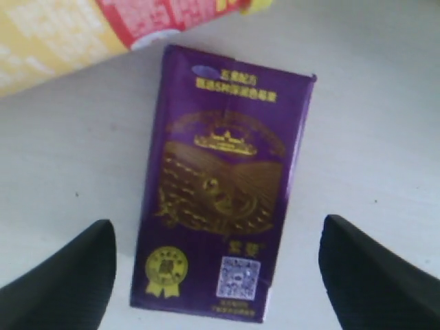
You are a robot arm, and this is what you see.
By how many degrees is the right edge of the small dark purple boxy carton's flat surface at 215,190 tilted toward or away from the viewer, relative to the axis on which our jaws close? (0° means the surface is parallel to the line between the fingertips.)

3 deg away

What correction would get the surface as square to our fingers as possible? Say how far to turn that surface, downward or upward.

turn it 11 deg down

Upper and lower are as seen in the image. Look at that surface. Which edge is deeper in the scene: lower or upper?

lower

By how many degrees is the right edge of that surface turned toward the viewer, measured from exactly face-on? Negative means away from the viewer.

-4

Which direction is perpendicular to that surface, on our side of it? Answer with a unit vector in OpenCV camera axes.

[0.08, 0.20, -0.98]

